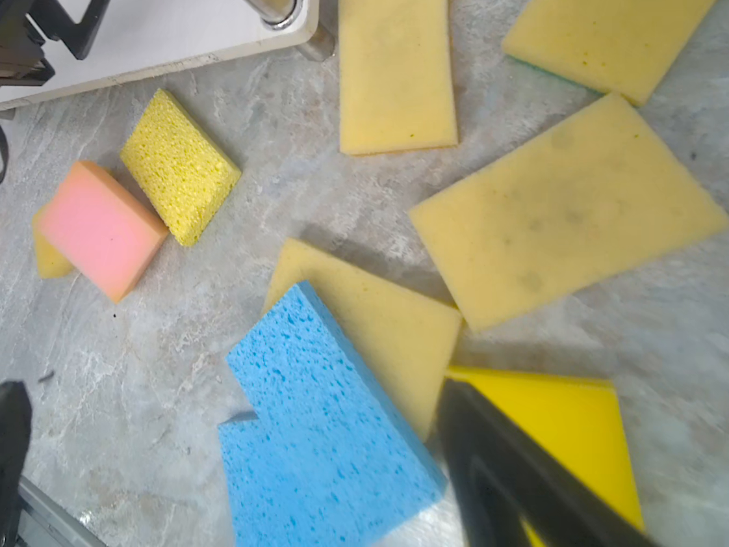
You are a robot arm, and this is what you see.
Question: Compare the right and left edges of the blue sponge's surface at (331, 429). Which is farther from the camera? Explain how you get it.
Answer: Normal (right, down, forward): [-0.38, 0.12, -0.92]
Result: the left edge

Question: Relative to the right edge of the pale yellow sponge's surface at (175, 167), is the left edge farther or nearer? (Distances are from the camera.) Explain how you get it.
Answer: Normal (right, down, forward): [-0.32, 0.02, -0.95]
Result: farther

